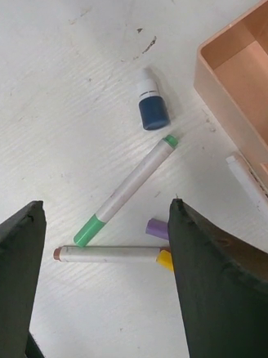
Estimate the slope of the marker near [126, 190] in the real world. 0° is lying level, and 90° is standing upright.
0 degrees.

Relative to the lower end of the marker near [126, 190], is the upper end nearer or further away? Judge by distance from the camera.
Nearer.

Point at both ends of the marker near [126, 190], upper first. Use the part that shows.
[174, 137] and [77, 244]

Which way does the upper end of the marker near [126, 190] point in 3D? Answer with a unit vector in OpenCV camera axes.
x=0.66, y=-0.74, z=-0.12

